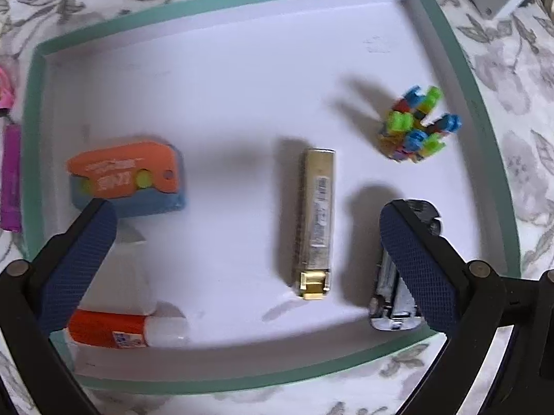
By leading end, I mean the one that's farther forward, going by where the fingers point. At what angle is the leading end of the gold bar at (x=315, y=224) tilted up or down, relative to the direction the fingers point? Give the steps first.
Ends: upper (x=317, y=148); lower (x=311, y=299)
Axis, lower to upper (right, down, forward): (0.04, -1.00, 0.02)
Fingers: (-0.09, -0.54, 0.84)
Result: 56 deg up
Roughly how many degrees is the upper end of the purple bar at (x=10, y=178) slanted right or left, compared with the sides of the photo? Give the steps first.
Ends: upper (x=14, y=123); lower (x=11, y=232)
Result: 1 deg right
